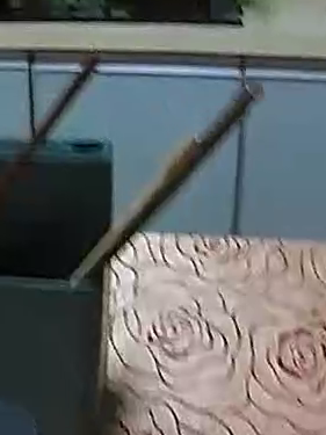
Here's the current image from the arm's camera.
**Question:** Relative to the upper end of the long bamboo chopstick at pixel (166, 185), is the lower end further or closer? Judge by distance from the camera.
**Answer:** Further.

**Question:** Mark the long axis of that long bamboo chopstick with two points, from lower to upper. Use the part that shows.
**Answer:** (70, 283) and (257, 85)

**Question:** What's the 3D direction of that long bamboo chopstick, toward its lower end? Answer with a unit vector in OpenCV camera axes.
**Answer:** [-0.60, 0.59, 0.53]

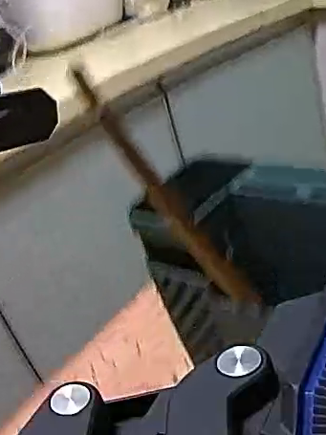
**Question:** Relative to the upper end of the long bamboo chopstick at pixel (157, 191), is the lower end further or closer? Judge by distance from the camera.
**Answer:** Further.

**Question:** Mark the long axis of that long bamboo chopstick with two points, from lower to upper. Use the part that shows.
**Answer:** (254, 309) and (72, 65)

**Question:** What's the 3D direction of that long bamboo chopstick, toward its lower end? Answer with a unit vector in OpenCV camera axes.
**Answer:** [0.50, 0.60, 0.62]

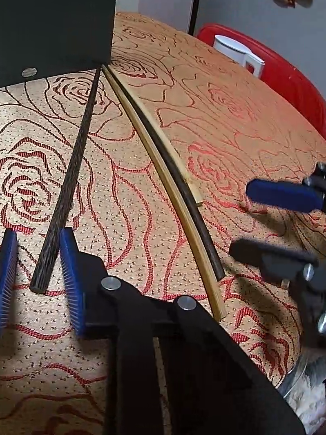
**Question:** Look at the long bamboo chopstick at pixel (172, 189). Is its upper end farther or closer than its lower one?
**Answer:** Farther.

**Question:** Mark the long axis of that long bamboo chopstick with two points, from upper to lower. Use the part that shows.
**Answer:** (100, 67) and (220, 320)

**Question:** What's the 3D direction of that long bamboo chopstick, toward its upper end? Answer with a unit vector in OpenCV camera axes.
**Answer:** [-0.36, -0.84, 0.41]

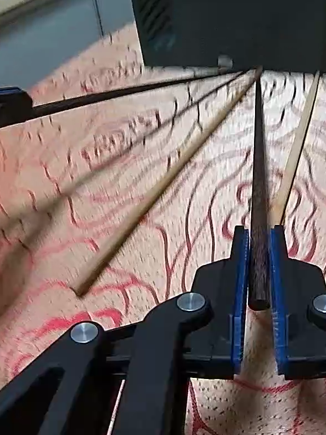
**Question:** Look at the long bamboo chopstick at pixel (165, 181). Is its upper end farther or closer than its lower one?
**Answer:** Farther.

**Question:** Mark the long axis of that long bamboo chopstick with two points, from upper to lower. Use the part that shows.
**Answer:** (261, 71) and (75, 294)

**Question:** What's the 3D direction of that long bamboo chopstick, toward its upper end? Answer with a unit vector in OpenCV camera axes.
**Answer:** [0.54, -0.70, 0.47]

